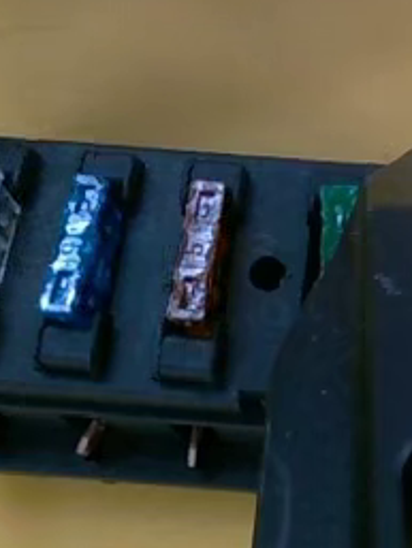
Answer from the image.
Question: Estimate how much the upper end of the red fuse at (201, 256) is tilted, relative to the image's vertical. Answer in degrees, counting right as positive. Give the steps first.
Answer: Ends: upper (214, 181); lower (187, 333)
Result: 10

